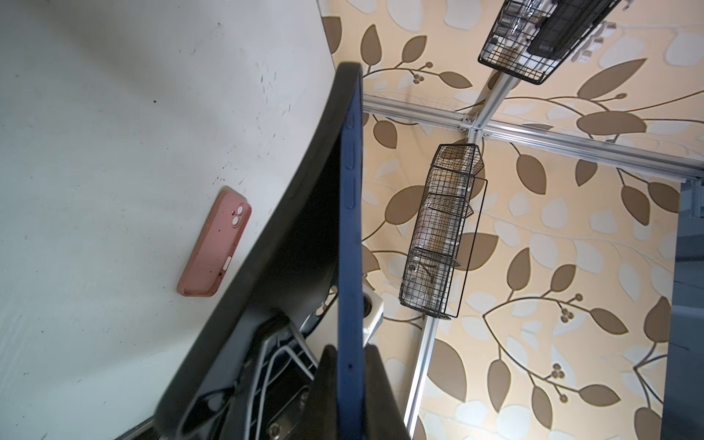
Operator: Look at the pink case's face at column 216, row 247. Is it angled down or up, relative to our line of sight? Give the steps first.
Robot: Normal (right, down, forward): x=0.95, y=0.25, z=-0.20
Result: Down
